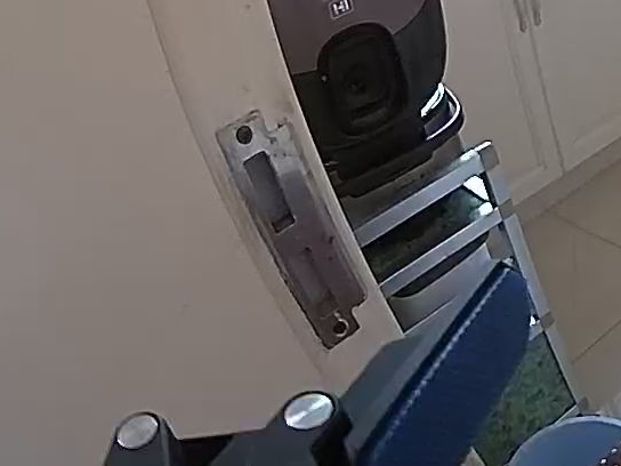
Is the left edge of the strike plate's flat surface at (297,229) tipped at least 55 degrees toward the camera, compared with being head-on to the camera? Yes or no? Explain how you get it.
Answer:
Normal (right, down, forward): x=0.52, y=0.22, z=-0.82
Result: No
